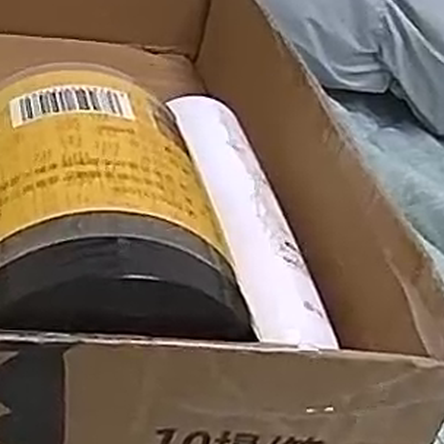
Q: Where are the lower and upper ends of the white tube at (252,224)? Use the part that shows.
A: (304,361) and (193,89)
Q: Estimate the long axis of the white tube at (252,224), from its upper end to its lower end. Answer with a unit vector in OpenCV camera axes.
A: (0.20, 0.56, -0.80)
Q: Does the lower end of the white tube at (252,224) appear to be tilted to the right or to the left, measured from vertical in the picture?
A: To the right
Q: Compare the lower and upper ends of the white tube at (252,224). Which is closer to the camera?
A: The lower end
